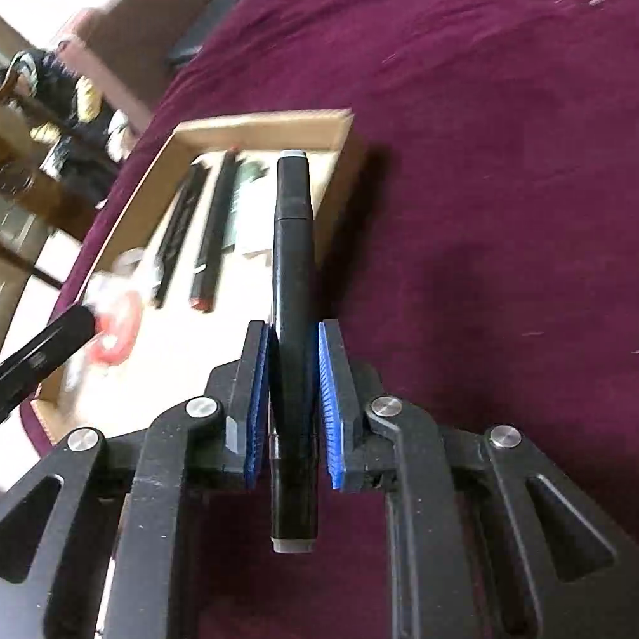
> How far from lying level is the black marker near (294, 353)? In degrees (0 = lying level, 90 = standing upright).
2°.
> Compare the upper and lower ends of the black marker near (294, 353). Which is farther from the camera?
Upper.
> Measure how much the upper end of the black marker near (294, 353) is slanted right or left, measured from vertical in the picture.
0°.
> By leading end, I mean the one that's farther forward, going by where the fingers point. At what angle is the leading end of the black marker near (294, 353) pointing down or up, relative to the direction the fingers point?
45° up.
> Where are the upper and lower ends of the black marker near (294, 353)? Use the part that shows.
(293, 150) and (295, 553)
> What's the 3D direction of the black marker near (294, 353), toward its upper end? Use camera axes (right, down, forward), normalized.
(-0.03, -0.95, 0.30)
